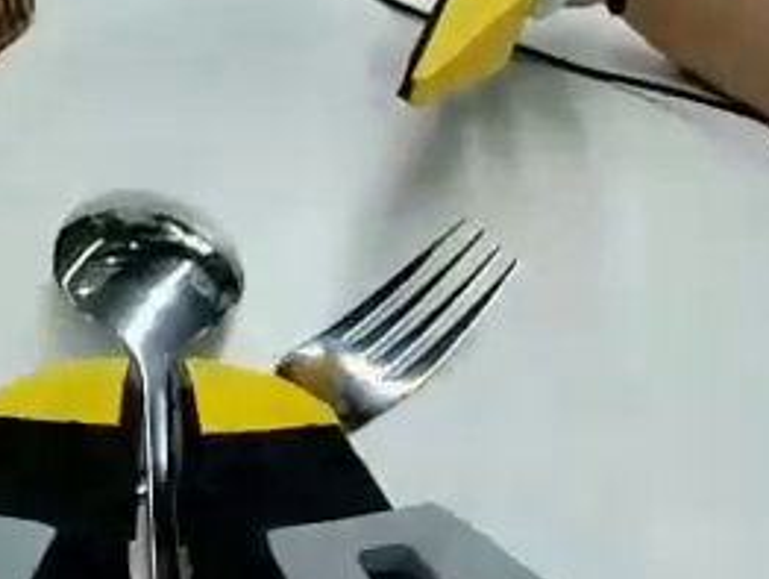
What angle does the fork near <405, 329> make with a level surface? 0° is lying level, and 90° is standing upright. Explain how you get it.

Ends: right <495, 239>; left <307, 413>
Axis, left to right (right, down, forward): (0.58, -0.48, 0.66)
Up: (0.26, -0.63, -0.73)
Result: 1°

